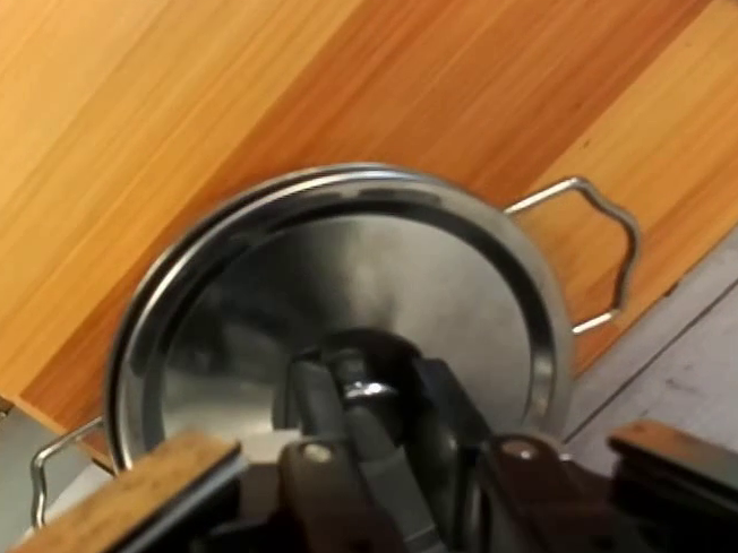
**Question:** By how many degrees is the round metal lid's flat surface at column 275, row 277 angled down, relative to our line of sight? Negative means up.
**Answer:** 15

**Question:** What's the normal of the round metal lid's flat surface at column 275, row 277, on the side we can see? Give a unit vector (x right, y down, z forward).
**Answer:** [0.23, 0.25, -0.94]

